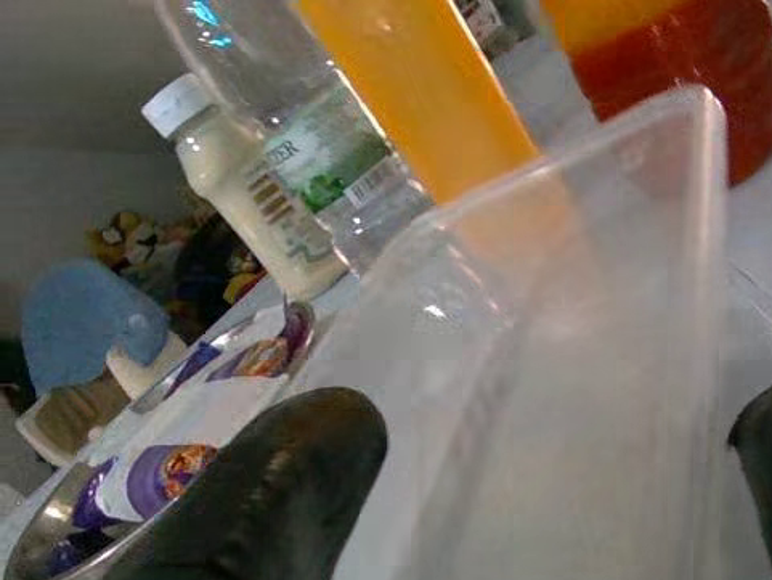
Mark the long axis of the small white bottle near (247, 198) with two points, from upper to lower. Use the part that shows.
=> (161, 89) and (321, 292)
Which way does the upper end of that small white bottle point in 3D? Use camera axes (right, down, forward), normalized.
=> (-0.57, -0.79, -0.25)
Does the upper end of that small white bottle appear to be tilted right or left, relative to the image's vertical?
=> Left.
